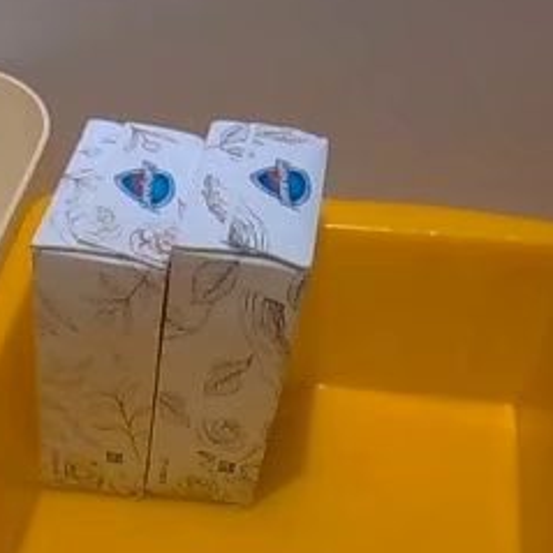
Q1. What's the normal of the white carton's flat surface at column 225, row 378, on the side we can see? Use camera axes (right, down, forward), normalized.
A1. x=-0.07, y=0.60, z=-0.80

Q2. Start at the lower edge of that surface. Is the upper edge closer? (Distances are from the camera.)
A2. yep

